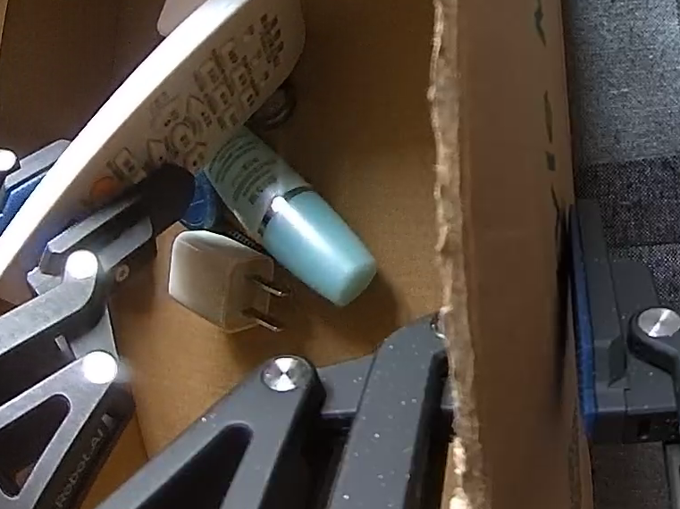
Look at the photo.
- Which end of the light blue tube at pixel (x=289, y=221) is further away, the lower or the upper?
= the upper end
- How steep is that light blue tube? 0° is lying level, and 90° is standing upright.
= 3°
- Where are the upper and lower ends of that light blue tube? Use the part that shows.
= (x=222, y=145) and (x=360, y=292)
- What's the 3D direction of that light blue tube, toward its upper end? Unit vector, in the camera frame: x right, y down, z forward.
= (-0.70, -0.67, 0.25)
